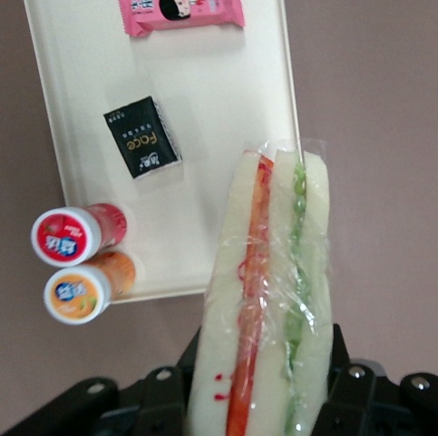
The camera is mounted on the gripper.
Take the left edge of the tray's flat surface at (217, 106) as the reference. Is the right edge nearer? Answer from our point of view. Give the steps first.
Normal (right, down, forward): [-0.15, 0.12, -0.98]
Result: Yes.

